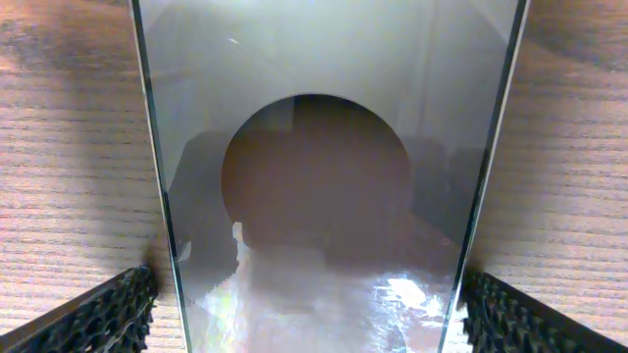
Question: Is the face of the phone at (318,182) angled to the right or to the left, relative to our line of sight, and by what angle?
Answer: 0 deg

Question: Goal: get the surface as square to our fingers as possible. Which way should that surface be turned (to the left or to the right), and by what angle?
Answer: 0 deg

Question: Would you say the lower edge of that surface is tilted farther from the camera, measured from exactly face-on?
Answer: yep

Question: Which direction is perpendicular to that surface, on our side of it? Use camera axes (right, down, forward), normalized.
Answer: [-0.02, 0.34, -0.94]

